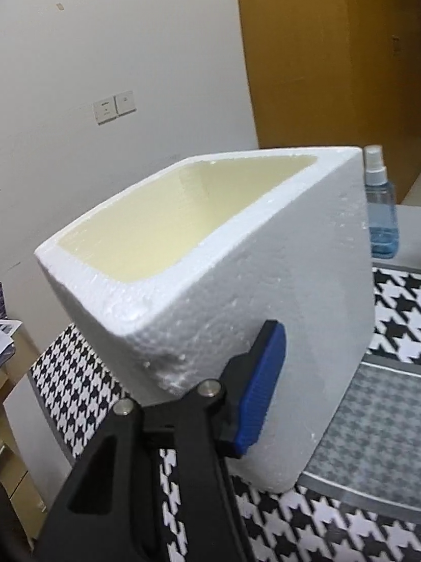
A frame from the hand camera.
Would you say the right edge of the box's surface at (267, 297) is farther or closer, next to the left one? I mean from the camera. Farther.
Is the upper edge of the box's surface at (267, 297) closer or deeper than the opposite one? Closer.
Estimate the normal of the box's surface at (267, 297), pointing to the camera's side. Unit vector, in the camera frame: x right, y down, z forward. [0.63, 0.19, -0.75]
